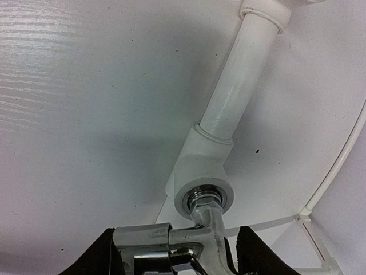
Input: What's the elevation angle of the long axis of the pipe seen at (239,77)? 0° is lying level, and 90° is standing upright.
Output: 1°
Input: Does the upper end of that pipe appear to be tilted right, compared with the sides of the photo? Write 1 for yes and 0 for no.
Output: 1
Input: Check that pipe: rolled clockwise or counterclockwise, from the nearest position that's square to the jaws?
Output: Clockwise
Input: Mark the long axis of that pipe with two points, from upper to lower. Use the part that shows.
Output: (262,17) and (214,136)
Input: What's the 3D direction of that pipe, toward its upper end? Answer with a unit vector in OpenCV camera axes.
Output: [0.34, -0.87, -0.36]
